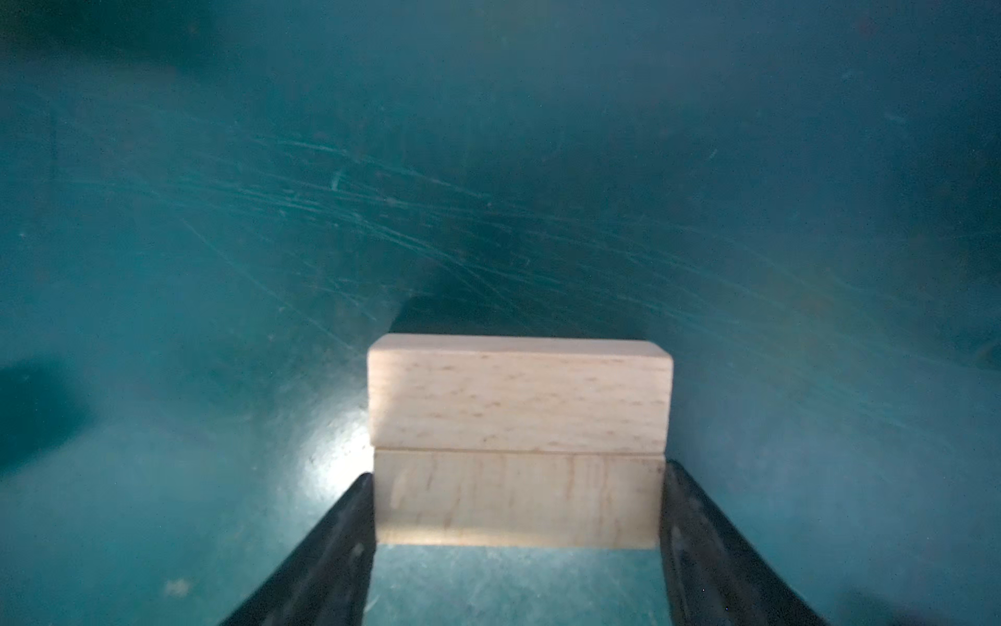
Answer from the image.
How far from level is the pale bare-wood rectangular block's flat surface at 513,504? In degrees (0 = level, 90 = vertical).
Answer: 5°.
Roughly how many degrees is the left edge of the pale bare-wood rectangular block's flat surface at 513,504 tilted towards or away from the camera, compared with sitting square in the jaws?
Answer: 1° towards.
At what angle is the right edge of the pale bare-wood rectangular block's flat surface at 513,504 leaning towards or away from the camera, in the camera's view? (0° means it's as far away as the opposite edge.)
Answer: 4° away.
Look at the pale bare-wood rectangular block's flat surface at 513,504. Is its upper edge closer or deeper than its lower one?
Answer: Closer.
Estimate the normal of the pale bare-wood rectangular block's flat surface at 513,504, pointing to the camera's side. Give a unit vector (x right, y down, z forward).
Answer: (0.02, 0.12, -0.99)
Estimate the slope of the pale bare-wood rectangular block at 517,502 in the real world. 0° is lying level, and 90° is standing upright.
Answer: 1°.
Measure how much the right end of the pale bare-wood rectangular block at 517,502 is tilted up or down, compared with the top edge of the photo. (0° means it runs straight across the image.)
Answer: 0°.
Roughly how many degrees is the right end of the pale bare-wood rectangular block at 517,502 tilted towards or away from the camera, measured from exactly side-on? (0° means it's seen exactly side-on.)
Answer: 5° away.
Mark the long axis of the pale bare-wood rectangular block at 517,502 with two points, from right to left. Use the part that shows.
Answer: 671,502 and 367,501
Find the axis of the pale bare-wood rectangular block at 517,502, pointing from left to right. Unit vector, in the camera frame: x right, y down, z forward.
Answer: (1.00, 0.02, 0.03)
